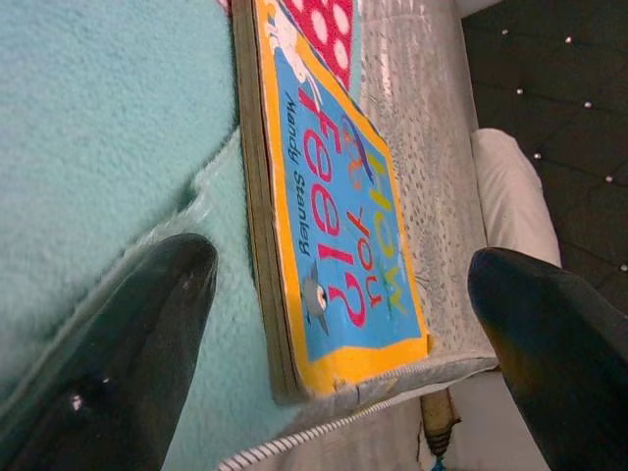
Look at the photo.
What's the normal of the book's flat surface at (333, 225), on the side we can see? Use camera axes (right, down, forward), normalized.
x=0.89, y=-0.21, z=-0.40

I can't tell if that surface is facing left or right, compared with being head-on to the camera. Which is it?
Right

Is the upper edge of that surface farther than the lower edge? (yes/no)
Yes

